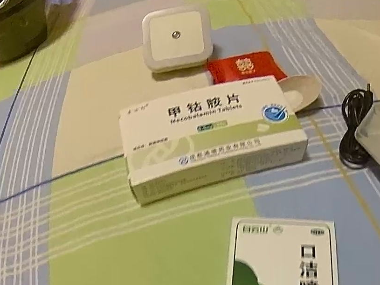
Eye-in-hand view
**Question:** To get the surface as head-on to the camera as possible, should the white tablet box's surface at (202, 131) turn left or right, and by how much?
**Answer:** Turn it right by 4 deg

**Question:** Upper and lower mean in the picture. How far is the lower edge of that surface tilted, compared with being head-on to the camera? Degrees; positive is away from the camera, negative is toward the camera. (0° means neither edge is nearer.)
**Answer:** -40

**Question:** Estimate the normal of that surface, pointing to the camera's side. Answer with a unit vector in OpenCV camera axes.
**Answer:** x=-0.09, y=-0.61, z=-0.78

